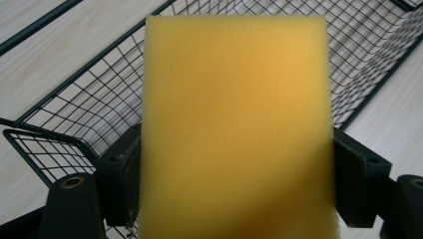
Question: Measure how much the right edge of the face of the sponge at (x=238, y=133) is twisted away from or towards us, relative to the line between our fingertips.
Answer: Away by 1°.

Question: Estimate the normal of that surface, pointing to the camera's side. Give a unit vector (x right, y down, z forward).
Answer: (0.01, -0.05, -1.00)

